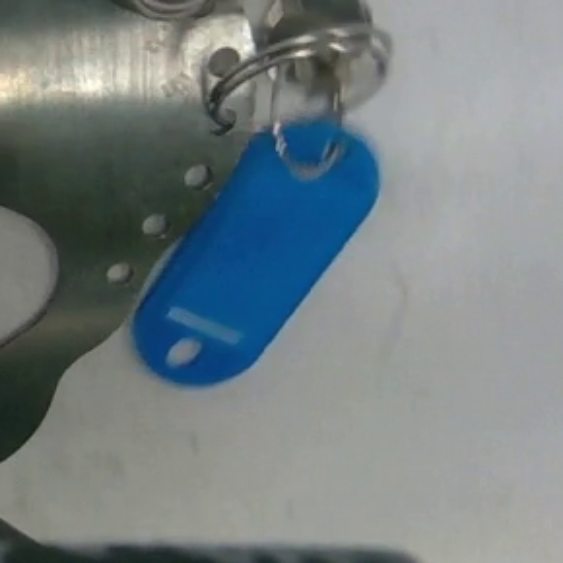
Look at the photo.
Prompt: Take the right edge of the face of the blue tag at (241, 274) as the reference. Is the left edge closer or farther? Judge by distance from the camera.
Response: Closer.

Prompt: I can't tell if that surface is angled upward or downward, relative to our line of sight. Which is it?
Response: Downward.

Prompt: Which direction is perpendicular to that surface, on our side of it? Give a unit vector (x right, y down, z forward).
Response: x=0.31, y=0.45, z=-0.84

